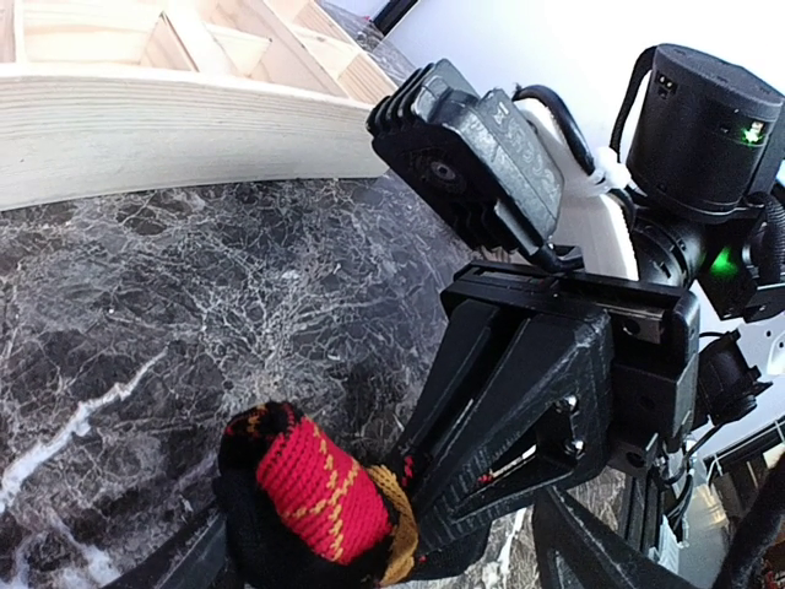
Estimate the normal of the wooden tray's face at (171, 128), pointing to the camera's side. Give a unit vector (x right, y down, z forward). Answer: x=0.56, y=0.82, z=-0.13
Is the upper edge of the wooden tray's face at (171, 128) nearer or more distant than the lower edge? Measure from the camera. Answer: nearer
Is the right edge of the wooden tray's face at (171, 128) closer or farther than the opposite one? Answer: farther
